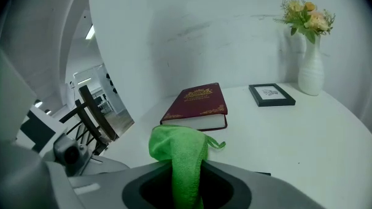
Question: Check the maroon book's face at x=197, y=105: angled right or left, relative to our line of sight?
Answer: Left.

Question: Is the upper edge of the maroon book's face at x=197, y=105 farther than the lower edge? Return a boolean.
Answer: True

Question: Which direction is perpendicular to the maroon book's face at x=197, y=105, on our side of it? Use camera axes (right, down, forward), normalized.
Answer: [-0.31, -0.86, -0.40]

